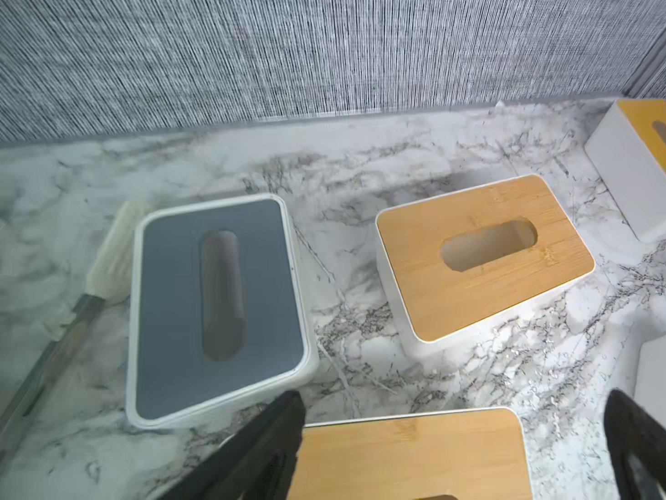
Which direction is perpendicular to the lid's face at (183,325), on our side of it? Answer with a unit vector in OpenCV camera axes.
[-0.09, -0.46, -0.89]
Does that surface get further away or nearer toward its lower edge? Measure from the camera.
Nearer
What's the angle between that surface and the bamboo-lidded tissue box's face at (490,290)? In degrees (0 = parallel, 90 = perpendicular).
0 degrees
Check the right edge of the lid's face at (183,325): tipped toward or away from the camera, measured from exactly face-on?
Toward the camera
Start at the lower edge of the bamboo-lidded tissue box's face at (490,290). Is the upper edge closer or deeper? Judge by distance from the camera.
Deeper
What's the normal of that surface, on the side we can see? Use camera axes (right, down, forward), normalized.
[-0.10, -0.45, -0.89]
